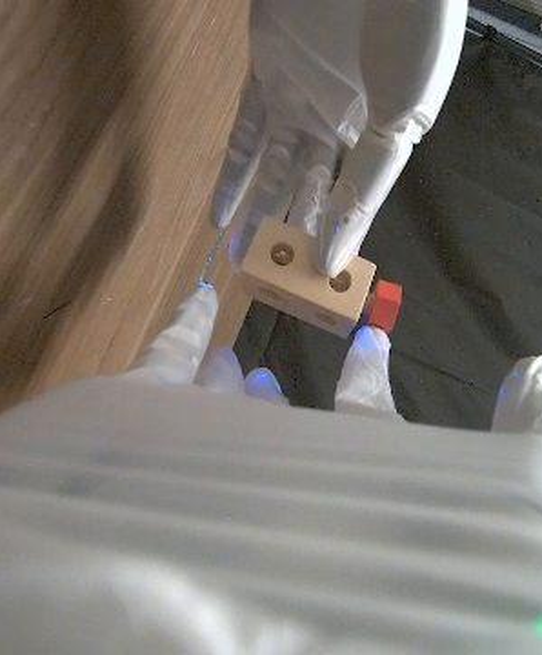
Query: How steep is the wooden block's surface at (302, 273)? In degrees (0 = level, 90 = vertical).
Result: 90 degrees
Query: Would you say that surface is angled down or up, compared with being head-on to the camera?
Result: up
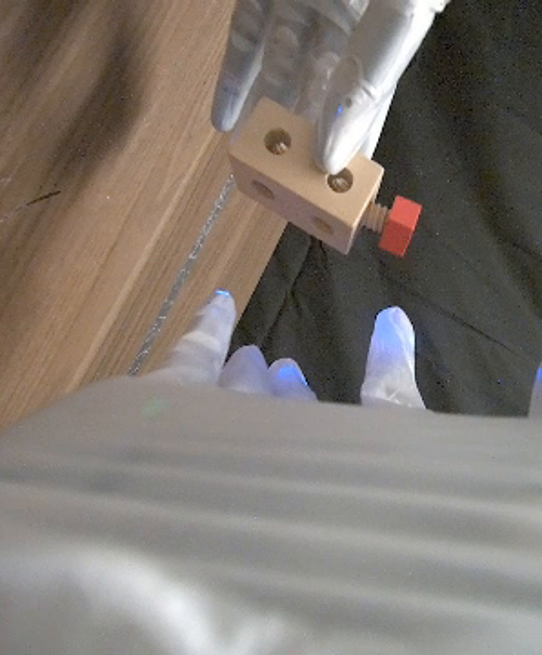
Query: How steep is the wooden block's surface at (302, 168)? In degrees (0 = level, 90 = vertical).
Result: 87 degrees
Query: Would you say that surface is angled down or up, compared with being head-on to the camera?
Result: up
